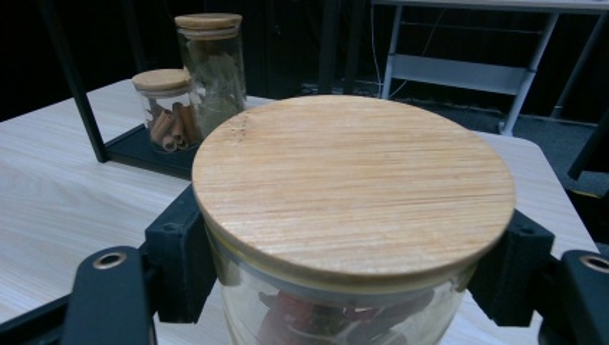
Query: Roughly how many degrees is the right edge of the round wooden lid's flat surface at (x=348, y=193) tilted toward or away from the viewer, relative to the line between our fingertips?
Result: 1 deg away from the viewer.
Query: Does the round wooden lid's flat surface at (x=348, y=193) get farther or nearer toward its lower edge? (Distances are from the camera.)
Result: Nearer.
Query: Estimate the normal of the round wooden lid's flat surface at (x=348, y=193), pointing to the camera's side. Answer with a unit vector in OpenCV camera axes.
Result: (0.03, -0.79, -0.61)
